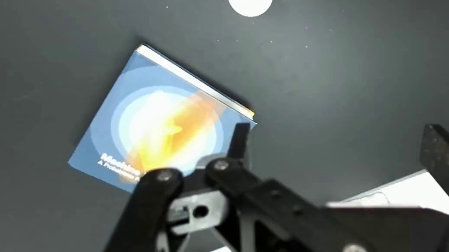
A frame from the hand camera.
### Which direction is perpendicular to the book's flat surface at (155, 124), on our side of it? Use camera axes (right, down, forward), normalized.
[-0.07, 0.53, -0.85]

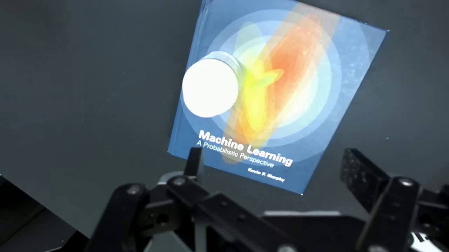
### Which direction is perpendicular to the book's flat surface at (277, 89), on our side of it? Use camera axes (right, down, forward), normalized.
[-0.11, 0.40, -0.91]

